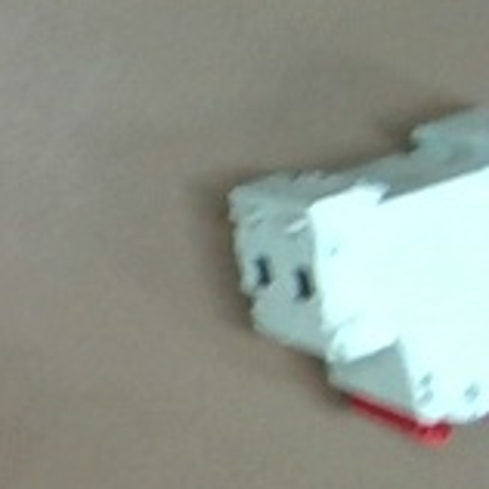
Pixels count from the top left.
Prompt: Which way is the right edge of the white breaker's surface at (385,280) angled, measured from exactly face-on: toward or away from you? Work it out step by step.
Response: Normal (right, down, forward): x=0.50, y=0.17, z=-0.85
Result: away

